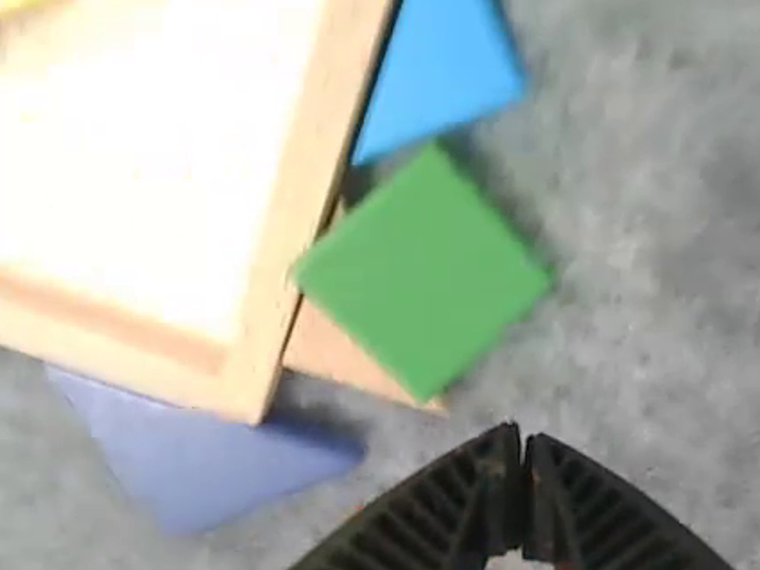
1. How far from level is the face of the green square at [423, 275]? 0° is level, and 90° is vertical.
6°
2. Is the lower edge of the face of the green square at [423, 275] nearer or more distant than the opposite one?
more distant
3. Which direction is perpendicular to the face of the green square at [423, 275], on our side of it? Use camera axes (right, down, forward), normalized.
[-0.10, 0.26, -0.96]
